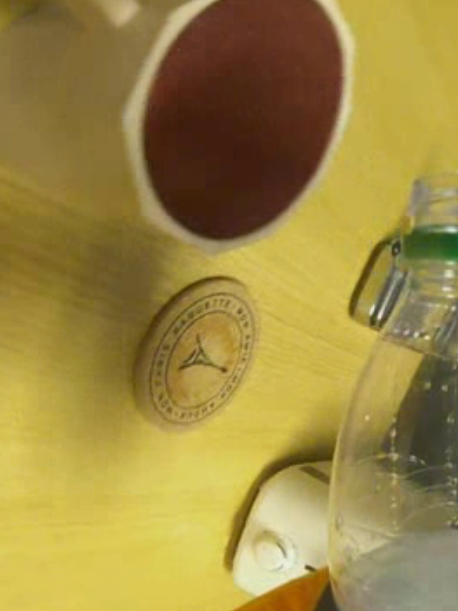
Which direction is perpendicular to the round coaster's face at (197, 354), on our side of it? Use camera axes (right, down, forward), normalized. x=0.73, y=0.17, z=-0.67
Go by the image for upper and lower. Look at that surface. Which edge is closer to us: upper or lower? Upper.
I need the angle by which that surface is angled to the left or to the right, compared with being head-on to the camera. 45 degrees right.
